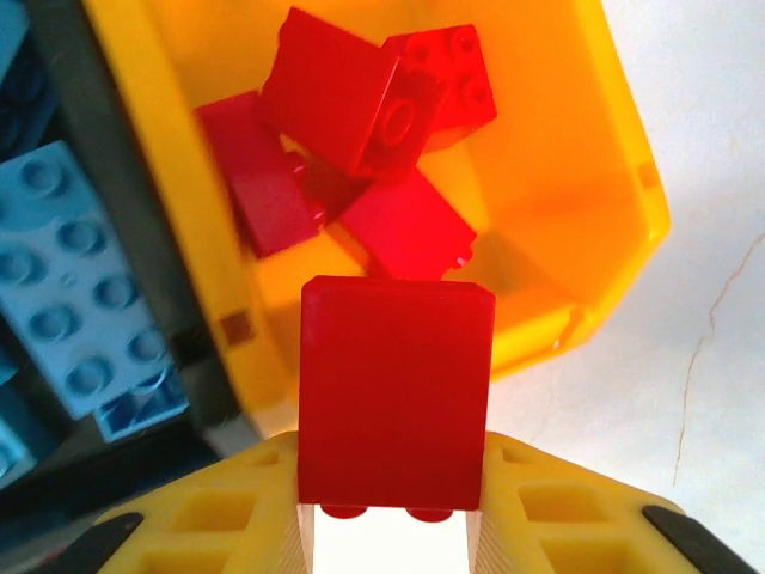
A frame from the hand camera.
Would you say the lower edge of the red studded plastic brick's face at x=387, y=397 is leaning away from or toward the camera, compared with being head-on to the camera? Away.
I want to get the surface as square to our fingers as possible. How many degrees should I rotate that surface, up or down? Turn it 20 degrees down.
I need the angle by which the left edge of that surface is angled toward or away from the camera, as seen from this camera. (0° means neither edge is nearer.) 2 degrees toward.
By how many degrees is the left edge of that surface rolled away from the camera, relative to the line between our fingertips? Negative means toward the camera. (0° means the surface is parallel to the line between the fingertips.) -2
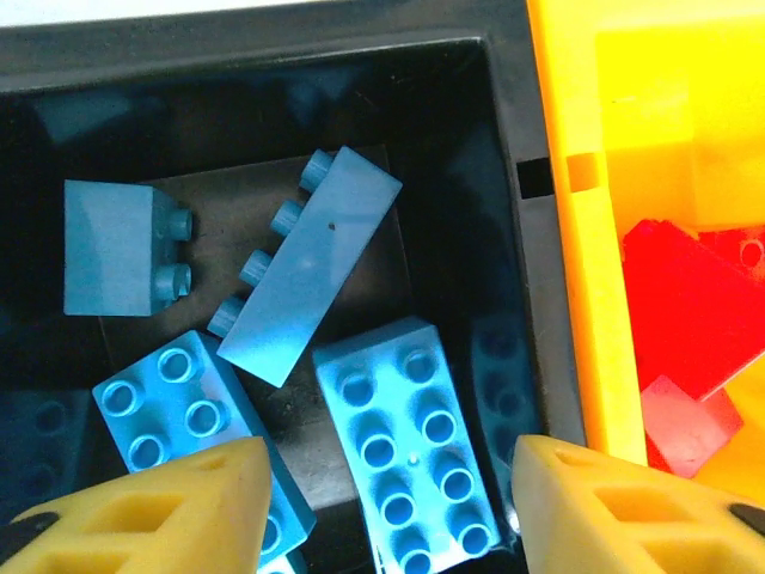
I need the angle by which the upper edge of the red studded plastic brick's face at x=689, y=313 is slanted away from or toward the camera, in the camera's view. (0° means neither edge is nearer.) 3 degrees toward.
